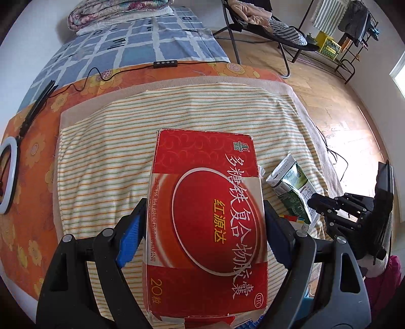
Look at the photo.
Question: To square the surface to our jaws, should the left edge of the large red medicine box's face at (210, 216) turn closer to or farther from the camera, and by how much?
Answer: turn it farther from the camera by 5 degrees

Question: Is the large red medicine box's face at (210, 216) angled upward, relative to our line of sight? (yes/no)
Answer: yes

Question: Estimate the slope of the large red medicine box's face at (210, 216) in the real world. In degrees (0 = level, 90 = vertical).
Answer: 8 degrees

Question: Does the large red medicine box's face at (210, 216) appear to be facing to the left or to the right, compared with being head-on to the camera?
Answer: right

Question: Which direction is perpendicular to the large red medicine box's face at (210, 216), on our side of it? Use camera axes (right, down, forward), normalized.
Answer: x=0.10, y=-0.46, z=-0.88

